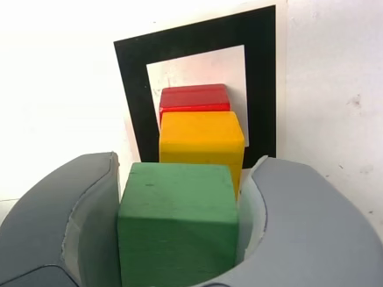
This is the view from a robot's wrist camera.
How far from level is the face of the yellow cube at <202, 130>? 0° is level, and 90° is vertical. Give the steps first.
Normal (right, down, forward): (0.02, -0.87, -0.49)
Up: (0.02, 0.44, -0.90)
Result: 86 degrees
